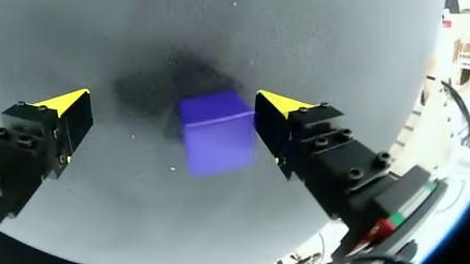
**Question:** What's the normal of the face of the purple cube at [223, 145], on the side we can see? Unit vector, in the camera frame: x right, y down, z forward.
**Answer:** [0.34, 0.47, -0.81]

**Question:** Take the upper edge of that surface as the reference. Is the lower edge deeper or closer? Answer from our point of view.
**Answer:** Deeper

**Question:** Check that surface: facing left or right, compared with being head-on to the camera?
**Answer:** Right

